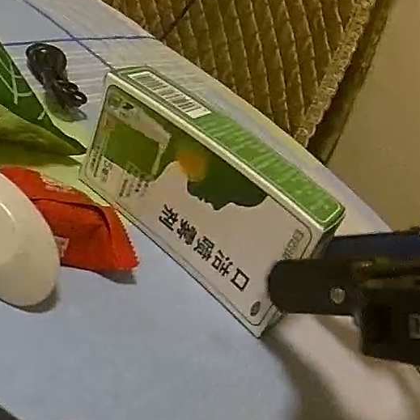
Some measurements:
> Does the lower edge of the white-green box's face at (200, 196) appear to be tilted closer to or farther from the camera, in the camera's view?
farther from the camera
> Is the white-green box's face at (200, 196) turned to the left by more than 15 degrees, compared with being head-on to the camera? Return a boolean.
true
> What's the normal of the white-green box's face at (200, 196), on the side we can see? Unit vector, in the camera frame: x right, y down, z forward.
[-0.50, 0.29, -0.81]
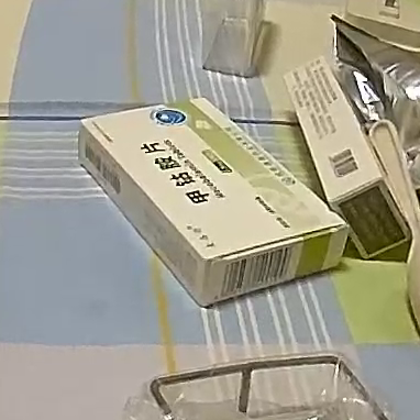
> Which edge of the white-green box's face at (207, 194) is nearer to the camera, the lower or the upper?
the lower edge
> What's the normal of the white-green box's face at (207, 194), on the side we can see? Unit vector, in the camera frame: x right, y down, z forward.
[0.10, -0.80, -0.59]
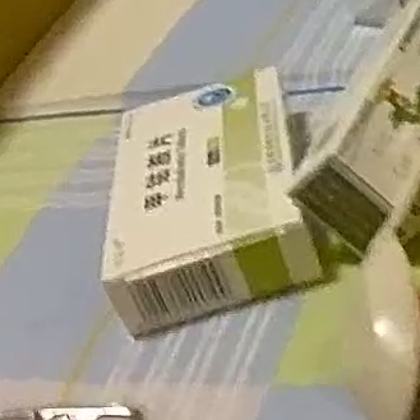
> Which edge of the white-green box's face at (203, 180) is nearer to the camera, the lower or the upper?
the lower edge
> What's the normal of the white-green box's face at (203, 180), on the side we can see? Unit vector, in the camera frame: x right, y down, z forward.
[-0.31, -0.79, -0.52]
